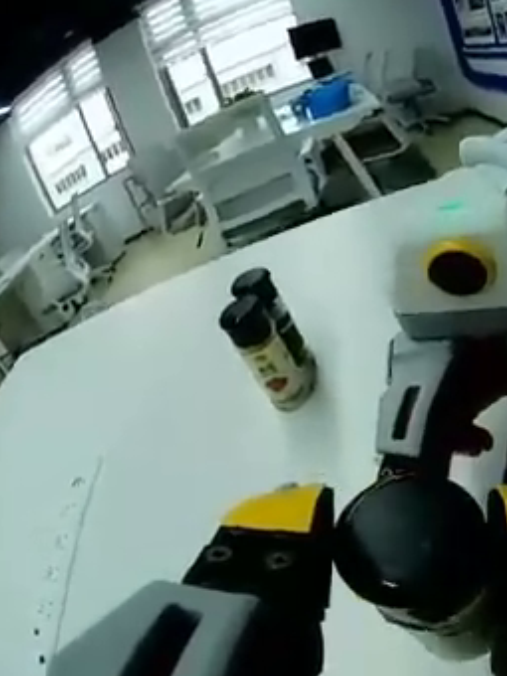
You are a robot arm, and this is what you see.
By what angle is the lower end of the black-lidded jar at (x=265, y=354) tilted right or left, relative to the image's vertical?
right by 33 degrees
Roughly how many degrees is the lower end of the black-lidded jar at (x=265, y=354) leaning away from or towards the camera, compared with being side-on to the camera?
away by 31 degrees
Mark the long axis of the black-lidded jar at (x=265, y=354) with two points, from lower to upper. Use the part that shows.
(x=300, y=405) and (x=232, y=301)
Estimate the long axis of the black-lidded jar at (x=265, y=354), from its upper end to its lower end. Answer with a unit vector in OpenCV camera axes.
x=0.48, y=0.75, z=0.46
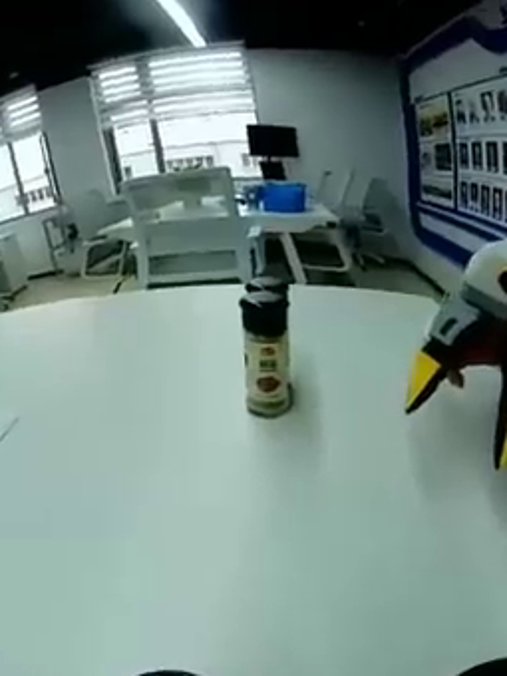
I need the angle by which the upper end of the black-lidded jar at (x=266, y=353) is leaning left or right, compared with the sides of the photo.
left by 2 degrees
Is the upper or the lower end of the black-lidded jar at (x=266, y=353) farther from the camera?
lower
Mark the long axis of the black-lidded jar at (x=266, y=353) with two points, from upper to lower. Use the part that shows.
(x=263, y=291) and (x=268, y=416)
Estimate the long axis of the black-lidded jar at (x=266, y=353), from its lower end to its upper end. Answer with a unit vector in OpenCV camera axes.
x=-0.04, y=-0.93, z=-0.36
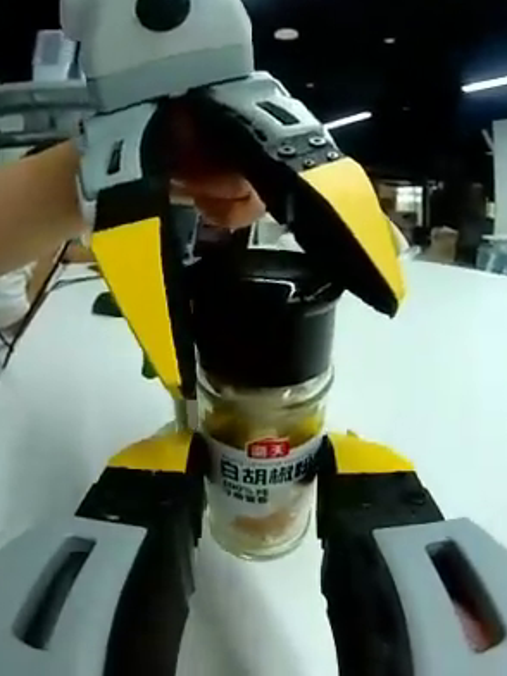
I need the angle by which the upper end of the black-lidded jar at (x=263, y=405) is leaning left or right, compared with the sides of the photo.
right by 1 degree
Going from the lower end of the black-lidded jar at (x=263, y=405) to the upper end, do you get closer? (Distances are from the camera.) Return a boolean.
true
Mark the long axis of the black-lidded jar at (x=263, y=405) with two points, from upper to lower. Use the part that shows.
(x=266, y=249) and (x=259, y=558)
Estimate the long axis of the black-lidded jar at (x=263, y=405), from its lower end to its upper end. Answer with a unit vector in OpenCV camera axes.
x=0.01, y=-0.93, z=-0.38
